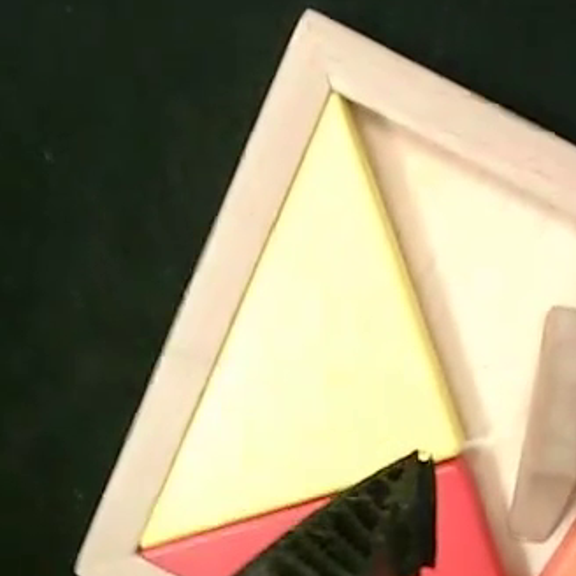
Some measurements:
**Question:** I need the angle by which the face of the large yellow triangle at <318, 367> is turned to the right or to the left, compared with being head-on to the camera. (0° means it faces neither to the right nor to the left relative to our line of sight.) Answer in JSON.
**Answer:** {"direction": "left", "degrees": 15}

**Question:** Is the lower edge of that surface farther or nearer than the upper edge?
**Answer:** farther

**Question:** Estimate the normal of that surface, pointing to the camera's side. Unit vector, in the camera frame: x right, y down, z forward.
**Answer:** x=-0.29, y=0.10, z=-0.95

